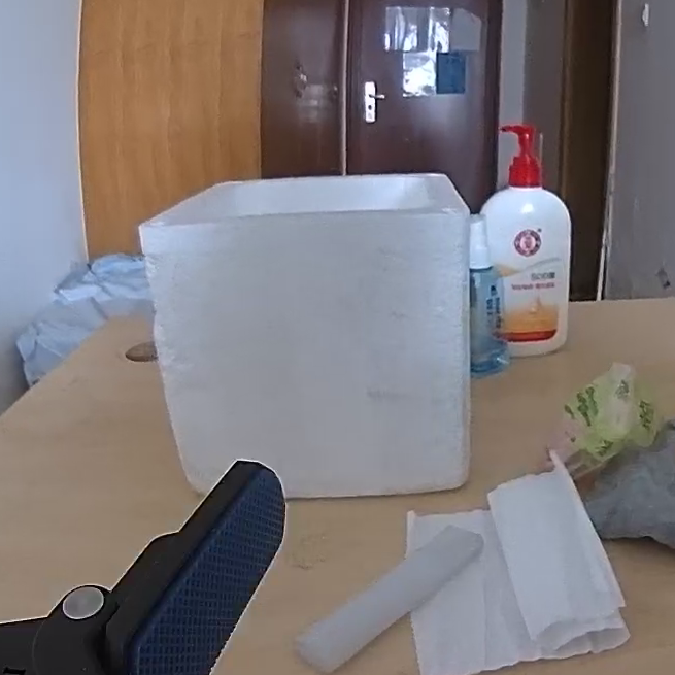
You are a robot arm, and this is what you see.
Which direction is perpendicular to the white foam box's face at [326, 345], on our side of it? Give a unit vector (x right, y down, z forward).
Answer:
[-0.07, 0.35, -0.93]
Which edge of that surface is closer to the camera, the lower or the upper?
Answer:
the upper edge
